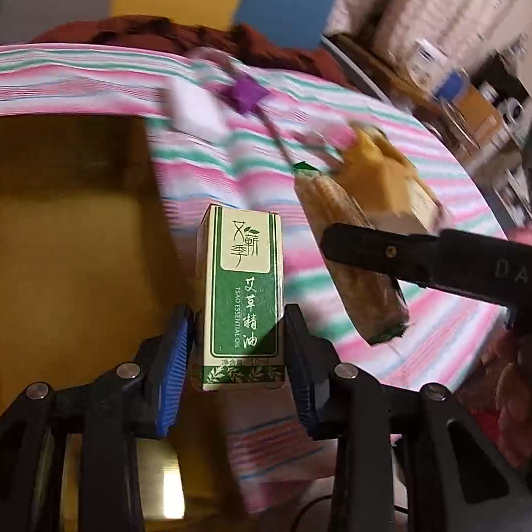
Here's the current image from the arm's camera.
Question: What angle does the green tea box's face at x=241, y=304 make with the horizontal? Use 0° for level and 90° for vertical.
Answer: 15 deg

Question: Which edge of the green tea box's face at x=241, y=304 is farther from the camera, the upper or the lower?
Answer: upper

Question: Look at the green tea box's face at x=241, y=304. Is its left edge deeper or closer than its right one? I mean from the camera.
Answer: closer

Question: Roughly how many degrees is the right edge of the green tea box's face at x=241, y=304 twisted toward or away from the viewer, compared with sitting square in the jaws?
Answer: away by 12 deg

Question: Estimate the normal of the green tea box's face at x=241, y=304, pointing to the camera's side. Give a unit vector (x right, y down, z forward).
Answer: x=0.30, y=-0.28, z=-0.91

